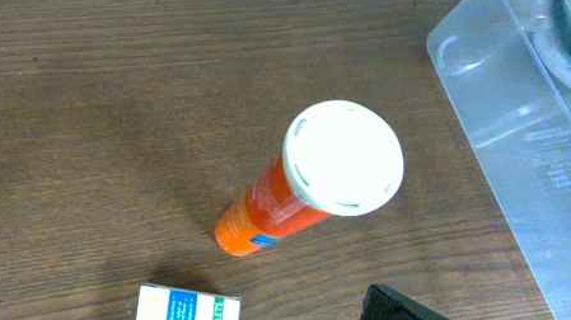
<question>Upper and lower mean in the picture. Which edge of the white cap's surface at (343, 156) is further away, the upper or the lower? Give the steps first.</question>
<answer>Normal (right, down, forward): [0.29, -0.32, -0.90]
Result: The upper edge</answer>
